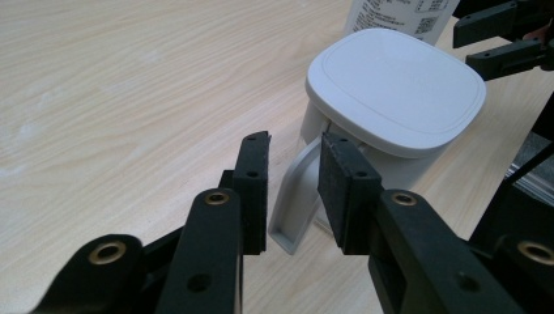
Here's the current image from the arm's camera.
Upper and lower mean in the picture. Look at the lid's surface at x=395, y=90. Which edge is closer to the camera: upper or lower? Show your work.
Normal (right, down, forward): [0.12, -0.59, -0.80]
Result: Lower.
